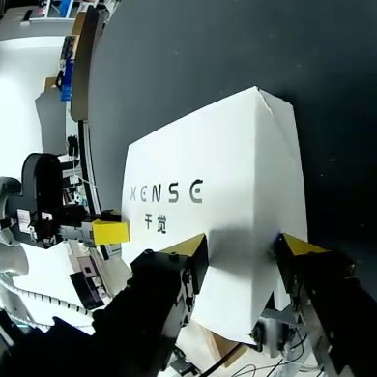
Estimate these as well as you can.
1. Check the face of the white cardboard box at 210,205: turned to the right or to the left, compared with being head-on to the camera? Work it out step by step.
Normal (right, down, forward): [-0.80, -0.05, -0.59]
Result: Left.
